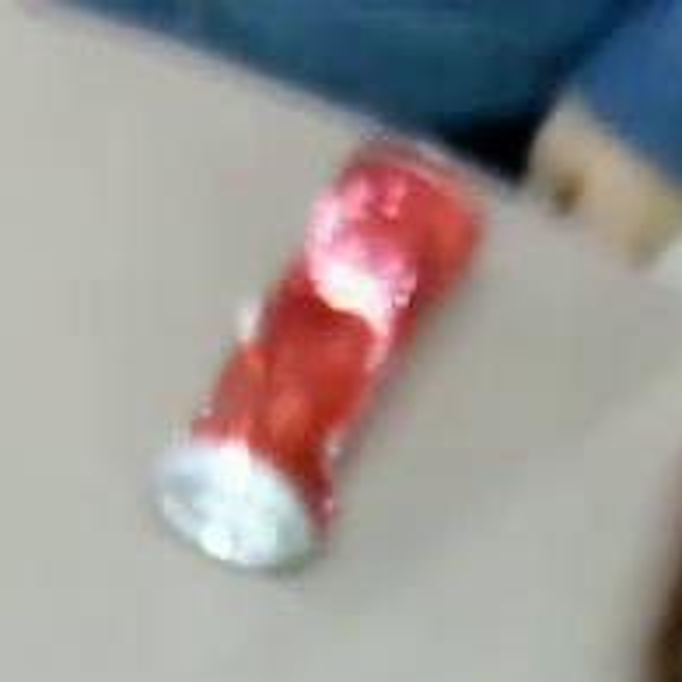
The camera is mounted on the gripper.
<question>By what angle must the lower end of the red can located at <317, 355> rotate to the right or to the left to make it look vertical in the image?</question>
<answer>turn it right by 28 degrees</answer>
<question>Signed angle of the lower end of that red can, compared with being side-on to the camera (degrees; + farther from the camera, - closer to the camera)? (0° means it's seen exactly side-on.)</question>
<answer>-25</answer>
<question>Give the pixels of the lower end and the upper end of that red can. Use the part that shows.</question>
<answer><214, 557> and <426, 156></answer>
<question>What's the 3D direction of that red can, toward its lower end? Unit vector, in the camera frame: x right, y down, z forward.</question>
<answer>[-0.41, 0.81, -0.42]</answer>
